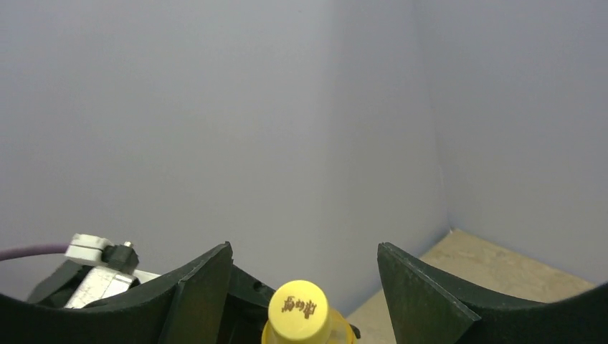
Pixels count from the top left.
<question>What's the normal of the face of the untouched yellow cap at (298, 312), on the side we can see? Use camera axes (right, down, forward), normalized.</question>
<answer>(-0.12, -0.59, -0.80)</answer>
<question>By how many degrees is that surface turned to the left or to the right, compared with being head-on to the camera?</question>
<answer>8 deg left</answer>
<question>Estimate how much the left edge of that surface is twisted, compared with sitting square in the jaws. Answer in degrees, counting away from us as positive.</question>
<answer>6</answer>
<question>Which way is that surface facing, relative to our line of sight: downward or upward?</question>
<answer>up</answer>
